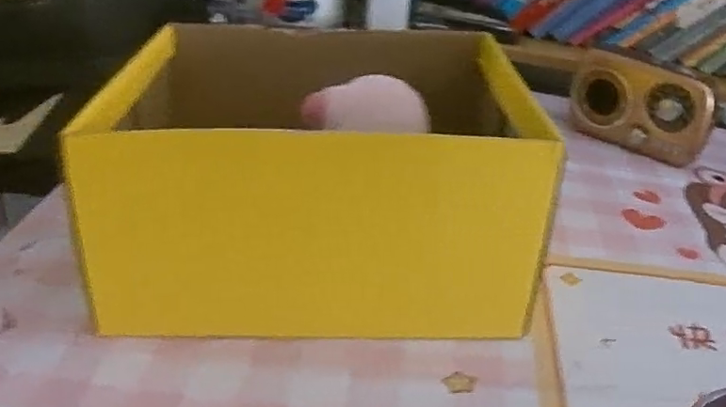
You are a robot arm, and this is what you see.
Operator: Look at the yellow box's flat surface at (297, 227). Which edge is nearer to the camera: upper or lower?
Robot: the upper edge
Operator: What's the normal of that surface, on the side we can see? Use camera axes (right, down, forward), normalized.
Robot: x=0.02, y=0.47, z=-0.88
